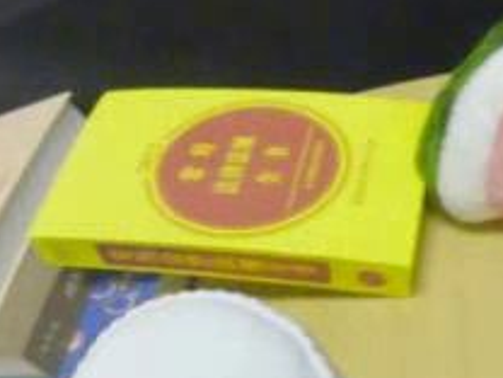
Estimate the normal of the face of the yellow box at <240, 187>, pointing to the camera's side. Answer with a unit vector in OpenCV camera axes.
(-0.12, -0.65, -0.75)
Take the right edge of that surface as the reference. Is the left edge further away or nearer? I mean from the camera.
further away
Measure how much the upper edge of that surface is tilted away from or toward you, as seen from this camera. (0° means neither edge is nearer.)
away by 41°
